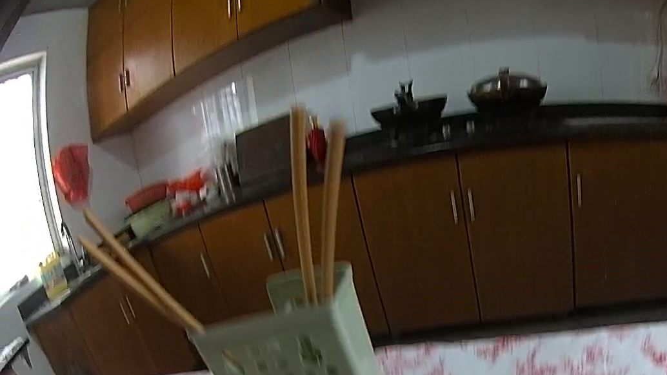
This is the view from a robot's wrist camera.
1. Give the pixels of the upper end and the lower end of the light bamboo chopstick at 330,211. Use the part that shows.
339,121 and 328,302
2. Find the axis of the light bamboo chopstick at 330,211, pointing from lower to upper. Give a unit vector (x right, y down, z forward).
x=0.04, y=-0.84, z=-0.54
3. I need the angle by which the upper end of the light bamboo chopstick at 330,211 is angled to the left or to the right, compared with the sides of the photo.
To the right by 3°.
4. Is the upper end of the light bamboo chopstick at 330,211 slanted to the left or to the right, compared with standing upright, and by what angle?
To the right by 15°.
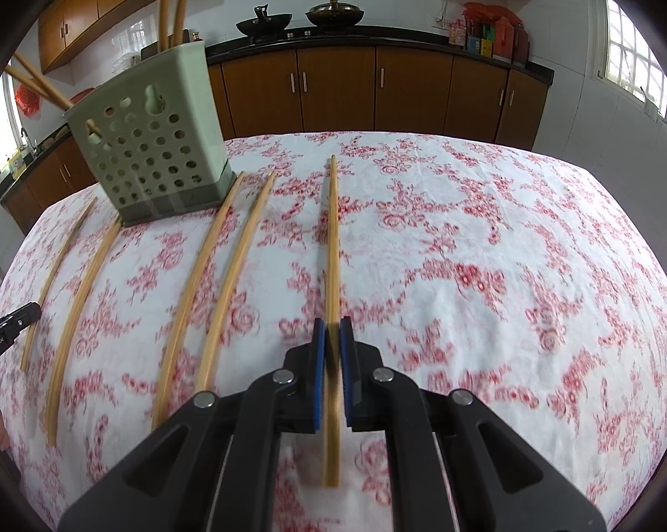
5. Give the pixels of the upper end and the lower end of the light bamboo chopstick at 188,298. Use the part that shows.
243,172 and 157,430
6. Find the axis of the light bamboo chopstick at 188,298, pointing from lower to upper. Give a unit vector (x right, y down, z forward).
x=0.03, y=-0.79, z=0.61
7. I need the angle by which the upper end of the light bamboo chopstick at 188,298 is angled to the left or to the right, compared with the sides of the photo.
To the right by 19°.
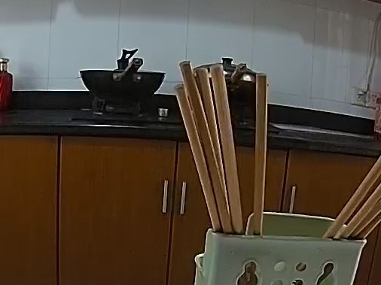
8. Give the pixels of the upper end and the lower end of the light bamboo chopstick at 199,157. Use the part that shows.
179,84 and 217,231
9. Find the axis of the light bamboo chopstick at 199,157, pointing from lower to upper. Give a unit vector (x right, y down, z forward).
x=-0.23, y=-0.88, z=-0.42
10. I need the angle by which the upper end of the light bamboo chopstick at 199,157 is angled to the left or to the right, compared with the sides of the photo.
To the left by 15°.
